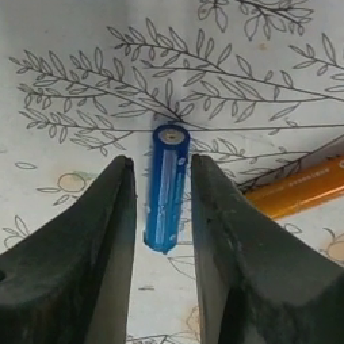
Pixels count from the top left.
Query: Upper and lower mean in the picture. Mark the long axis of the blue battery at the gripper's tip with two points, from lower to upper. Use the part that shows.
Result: 159,252 and 174,124
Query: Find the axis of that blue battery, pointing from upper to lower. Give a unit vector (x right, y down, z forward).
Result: (-0.10, 0.84, 0.54)
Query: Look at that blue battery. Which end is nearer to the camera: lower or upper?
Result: Upper.
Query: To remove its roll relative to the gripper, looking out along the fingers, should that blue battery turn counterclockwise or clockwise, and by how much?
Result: Turn it 7 degrees counterclockwise.
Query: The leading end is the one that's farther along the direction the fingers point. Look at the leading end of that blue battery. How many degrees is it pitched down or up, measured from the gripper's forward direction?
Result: 65 degrees up.
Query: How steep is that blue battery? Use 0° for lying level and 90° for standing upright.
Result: 11 degrees.
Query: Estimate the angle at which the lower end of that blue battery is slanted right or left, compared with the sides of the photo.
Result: 7 degrees left.
